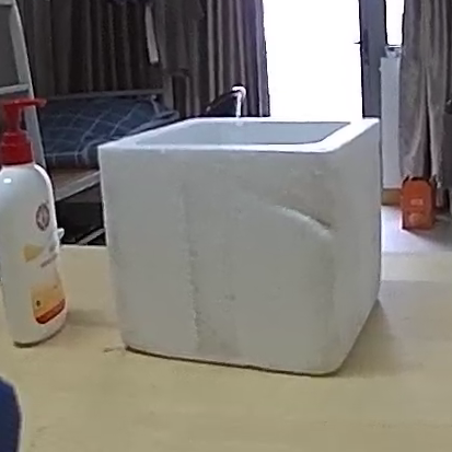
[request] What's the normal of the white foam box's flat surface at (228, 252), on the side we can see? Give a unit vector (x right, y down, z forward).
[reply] [-0.38, 0.27, -0.89]
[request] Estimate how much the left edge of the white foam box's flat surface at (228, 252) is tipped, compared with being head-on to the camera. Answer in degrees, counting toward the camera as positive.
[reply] -23
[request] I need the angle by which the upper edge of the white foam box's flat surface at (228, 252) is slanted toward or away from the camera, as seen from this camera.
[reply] 19° toward
